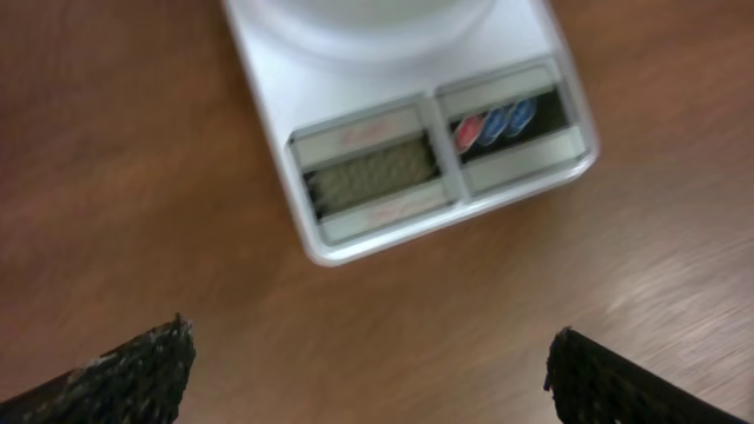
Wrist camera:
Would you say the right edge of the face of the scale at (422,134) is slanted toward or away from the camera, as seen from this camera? Away.
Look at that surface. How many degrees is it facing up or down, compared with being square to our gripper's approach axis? 30 degrees up.
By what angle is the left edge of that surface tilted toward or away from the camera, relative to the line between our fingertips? 6 degrees toward.
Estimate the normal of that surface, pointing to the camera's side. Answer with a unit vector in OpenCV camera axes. (0.10, -0.07, -0.99)
